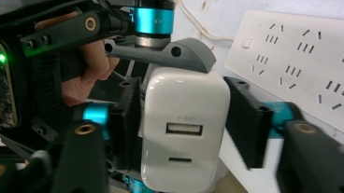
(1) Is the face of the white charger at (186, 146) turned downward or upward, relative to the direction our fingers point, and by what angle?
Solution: 3 degrees down
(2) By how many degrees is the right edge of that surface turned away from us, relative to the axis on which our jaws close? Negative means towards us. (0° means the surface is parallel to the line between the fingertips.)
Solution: -3
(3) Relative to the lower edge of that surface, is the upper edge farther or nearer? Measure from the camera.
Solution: Nearer
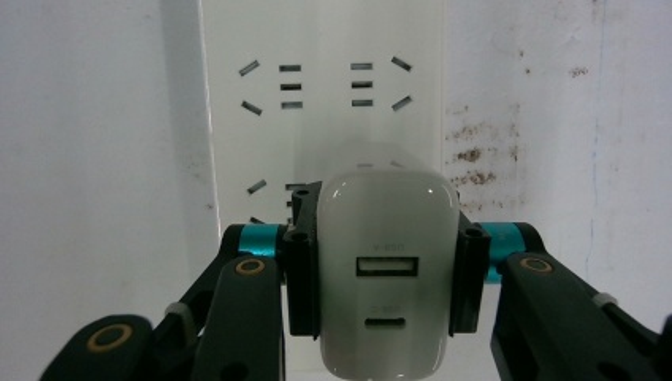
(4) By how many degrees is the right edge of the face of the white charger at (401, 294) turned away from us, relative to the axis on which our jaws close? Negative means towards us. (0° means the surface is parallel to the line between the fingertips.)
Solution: 1
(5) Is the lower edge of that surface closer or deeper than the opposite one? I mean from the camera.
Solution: Deeper
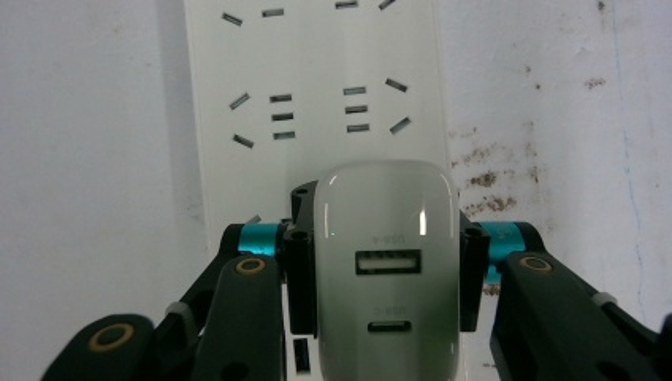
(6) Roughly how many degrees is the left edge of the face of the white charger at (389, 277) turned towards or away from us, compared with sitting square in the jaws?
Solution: 2 degrees away
